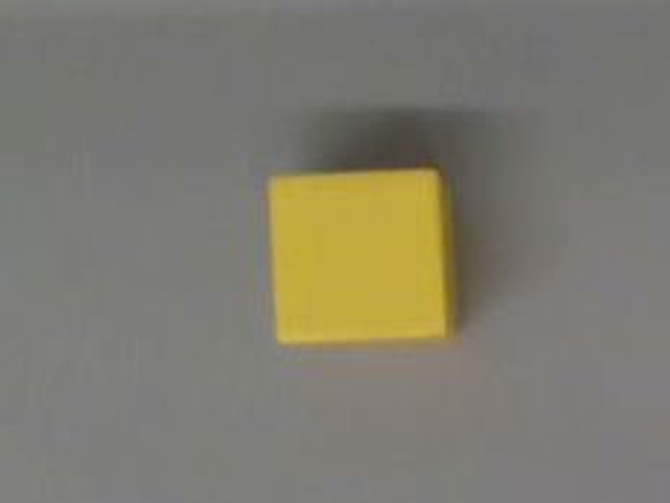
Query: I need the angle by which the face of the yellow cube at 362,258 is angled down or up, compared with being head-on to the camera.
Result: up by 3°
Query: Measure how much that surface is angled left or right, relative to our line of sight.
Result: left by 7°
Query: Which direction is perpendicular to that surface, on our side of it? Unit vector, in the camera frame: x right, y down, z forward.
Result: (-0.14, -0.05, -0.99)
